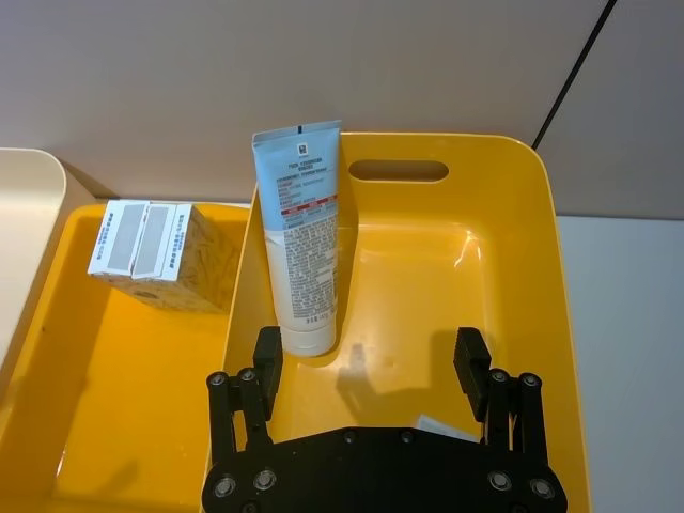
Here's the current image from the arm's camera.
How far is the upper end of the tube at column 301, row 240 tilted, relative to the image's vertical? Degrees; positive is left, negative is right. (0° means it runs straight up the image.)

3

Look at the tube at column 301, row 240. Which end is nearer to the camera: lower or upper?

Upper

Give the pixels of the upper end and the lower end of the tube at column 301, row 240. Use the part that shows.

column 296, row 122 and column 307, row 356

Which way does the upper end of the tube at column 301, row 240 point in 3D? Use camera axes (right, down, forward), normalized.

x=-0.01, y=-0.95, z=-0.32

